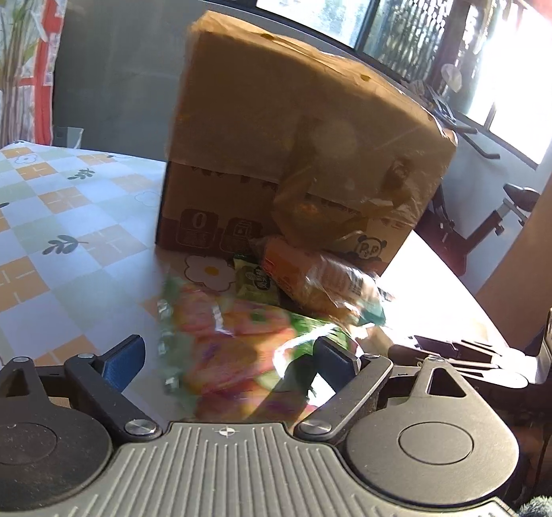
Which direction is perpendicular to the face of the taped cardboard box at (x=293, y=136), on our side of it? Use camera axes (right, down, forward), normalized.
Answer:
x=0.21, y=0.62, z=-0.76
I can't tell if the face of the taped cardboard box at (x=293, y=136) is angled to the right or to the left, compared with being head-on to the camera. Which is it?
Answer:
To the right
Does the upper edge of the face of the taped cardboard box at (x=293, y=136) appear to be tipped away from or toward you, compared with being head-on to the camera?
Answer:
Toward me
